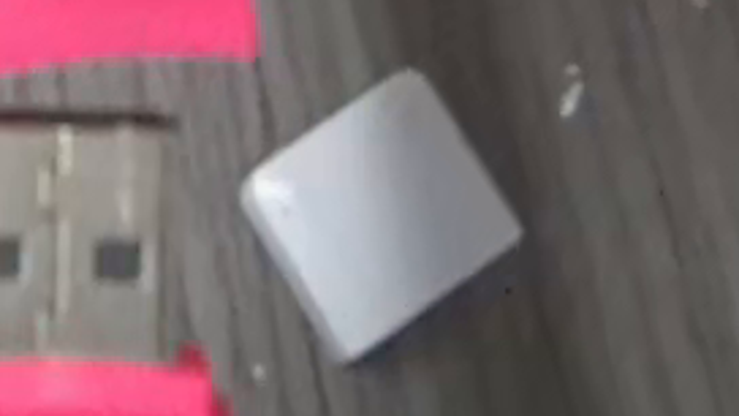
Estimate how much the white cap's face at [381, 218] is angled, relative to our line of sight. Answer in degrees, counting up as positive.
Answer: 9
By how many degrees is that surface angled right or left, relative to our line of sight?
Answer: right by 11 degrees
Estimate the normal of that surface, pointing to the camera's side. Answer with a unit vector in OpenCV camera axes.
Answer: (0.18, -0.16, -0.97)
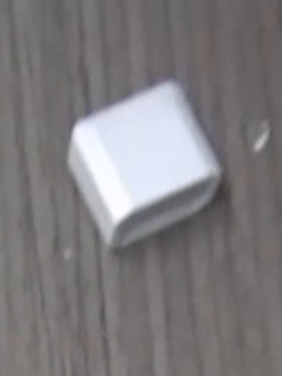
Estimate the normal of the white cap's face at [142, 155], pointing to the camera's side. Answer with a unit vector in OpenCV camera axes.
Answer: (0.12, -0.60, -0.79)
